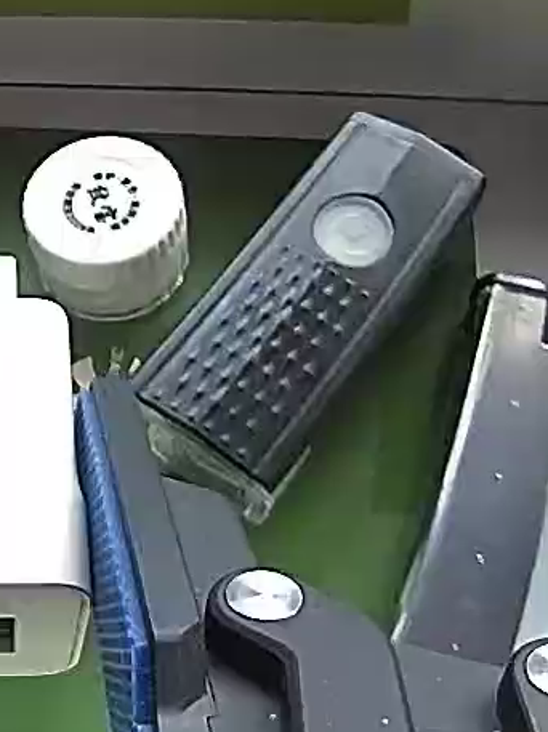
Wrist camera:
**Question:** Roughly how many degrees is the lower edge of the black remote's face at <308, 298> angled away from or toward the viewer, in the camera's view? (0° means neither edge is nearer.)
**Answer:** 31 degrees toward

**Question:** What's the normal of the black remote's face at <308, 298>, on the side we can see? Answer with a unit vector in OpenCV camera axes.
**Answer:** x=0.04, y=-0.45, z=-0.89

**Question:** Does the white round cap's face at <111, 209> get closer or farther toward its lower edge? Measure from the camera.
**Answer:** closer

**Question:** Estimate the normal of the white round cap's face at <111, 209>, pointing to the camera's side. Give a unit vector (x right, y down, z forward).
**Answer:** x=0.05, y=-0.42, z=-0.91

